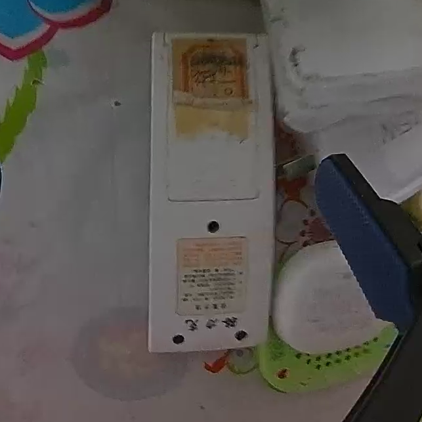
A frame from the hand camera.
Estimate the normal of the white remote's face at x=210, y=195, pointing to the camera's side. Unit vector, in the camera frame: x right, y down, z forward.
x=0.16, y=0.14, z=-0.98
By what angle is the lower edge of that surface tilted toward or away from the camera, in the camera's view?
6 degrees away from the camera
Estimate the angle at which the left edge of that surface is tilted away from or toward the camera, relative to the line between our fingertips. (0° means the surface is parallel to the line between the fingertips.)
0 degrees
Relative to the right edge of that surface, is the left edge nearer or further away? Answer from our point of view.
Nearer
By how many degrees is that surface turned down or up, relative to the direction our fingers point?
31 degrees up
